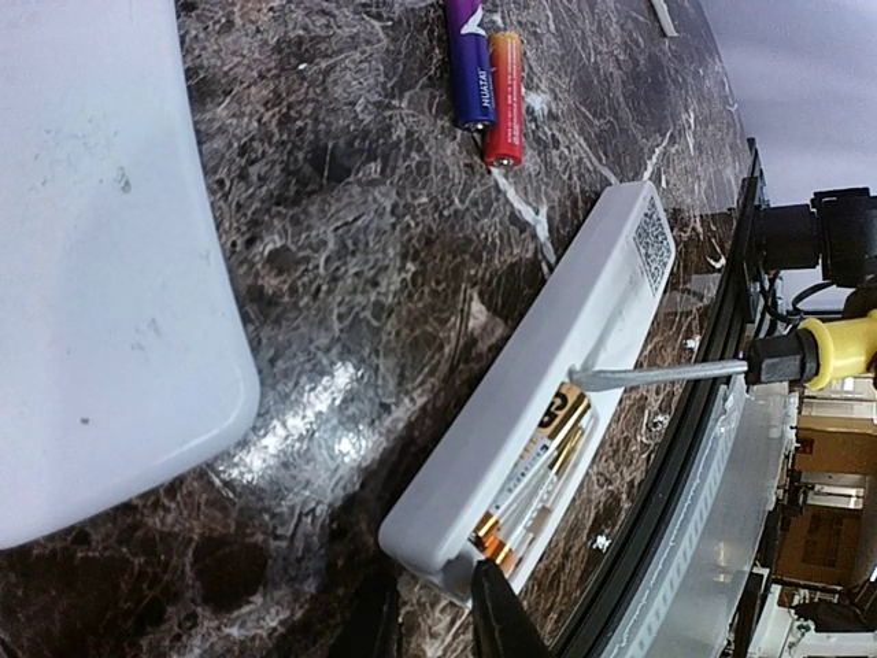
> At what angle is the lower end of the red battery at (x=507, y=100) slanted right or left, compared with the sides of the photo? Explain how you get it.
Ends: lower (x=507, y=167); upper (x=507, y=33)
Result: 0 degrees.
